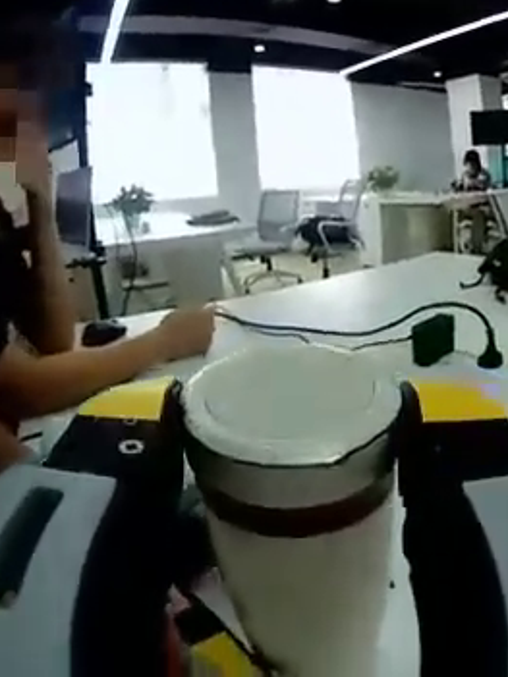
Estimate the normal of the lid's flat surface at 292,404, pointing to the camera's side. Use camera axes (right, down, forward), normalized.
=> (-0.07, -0.85, -0.52)
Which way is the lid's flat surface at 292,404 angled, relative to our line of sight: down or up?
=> Up.
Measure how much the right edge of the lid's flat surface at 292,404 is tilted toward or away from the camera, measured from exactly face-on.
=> 2° toward.
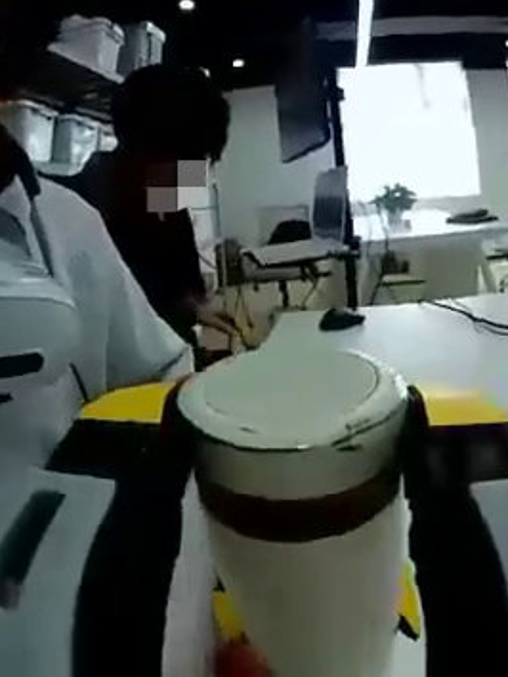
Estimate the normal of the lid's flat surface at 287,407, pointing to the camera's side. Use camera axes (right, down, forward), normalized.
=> (-0.08, -0.92, -0.39)
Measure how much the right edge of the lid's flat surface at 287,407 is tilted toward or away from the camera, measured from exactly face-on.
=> 7° toward.
